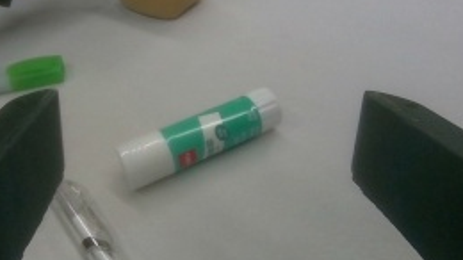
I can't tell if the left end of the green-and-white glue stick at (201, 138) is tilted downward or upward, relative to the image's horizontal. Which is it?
Down
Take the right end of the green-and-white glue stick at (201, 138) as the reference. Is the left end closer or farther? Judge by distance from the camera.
Closer
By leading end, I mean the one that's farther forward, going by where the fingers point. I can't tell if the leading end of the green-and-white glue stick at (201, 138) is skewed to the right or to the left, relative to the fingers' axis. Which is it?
Right
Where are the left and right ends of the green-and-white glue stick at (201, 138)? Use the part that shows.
(123, 171) and (278, 104)
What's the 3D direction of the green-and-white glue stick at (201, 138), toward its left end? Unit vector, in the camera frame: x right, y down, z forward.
x=-0.86, y=0.38, z=-0.35
